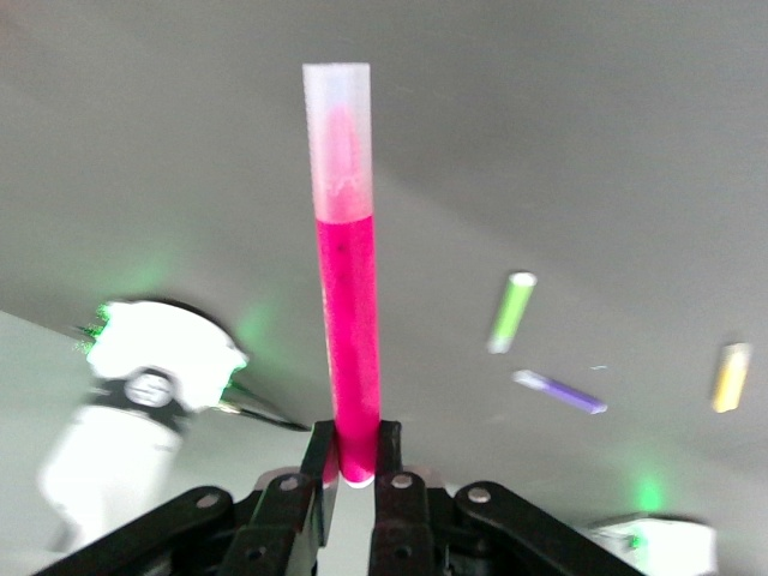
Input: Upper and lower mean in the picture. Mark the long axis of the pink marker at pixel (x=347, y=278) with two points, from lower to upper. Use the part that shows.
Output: (x=363, y=486) and (x=331, y=64)
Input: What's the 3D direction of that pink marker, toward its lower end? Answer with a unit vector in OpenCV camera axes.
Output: (0.04, 0.91, 0.42)
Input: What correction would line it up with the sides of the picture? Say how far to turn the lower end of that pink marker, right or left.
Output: Turn it 4° left.
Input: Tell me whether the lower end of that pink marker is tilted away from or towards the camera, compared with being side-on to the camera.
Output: Away from the camera.
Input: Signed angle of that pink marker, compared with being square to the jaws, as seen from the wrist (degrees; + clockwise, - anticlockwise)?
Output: -1
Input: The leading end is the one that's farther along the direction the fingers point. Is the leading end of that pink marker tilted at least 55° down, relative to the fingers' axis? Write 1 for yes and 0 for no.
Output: 1
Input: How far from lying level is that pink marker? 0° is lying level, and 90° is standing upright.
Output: 25°.
